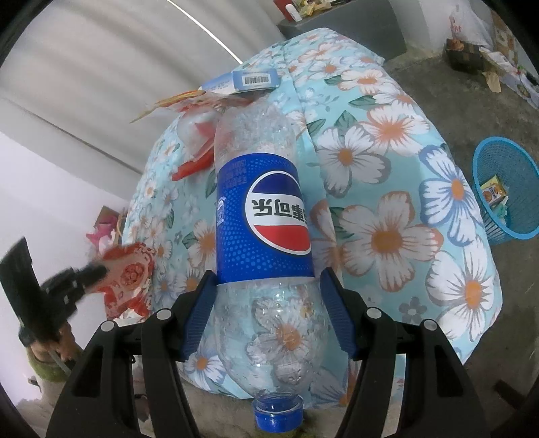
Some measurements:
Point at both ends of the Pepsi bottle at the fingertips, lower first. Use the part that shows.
column 281, row 432 and column 249, row 102
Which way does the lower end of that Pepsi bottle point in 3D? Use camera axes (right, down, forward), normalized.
[0.10, 0.90, -0.42]
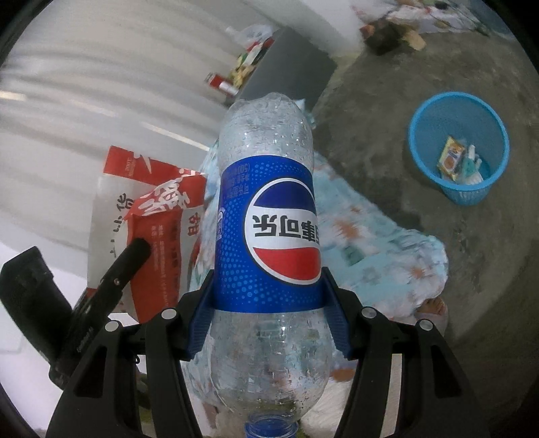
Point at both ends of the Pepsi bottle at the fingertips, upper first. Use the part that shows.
column 266, row 93 and column 270, row 437
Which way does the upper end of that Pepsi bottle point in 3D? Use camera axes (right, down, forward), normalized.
[-0.01, -0.94, 0.34]
